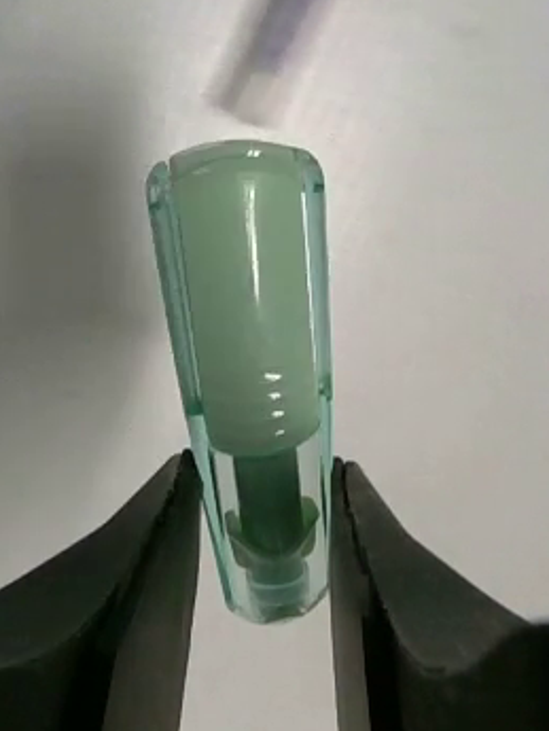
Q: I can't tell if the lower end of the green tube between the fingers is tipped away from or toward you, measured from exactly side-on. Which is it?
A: Away
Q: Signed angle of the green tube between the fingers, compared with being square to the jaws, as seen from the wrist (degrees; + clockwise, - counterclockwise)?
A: -7
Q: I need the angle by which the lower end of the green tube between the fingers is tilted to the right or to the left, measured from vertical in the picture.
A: 8 degrees right
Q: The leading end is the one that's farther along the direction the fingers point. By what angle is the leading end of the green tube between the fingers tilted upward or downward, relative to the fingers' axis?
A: 65 degrees up
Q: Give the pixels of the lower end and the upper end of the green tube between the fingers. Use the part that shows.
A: (288, 618) and (221, 142)
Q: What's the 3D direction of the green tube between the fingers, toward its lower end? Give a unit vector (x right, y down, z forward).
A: [0.11, 0.90, 0.41]
